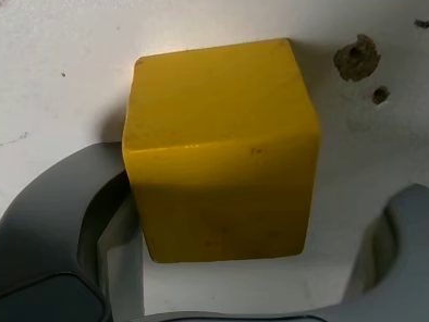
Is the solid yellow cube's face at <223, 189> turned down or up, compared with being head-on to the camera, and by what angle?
41 degrees down
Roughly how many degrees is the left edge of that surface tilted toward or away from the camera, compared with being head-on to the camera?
4 degrees toward the camera
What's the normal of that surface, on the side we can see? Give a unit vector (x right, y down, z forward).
[0.05, 0.60, -0.80]
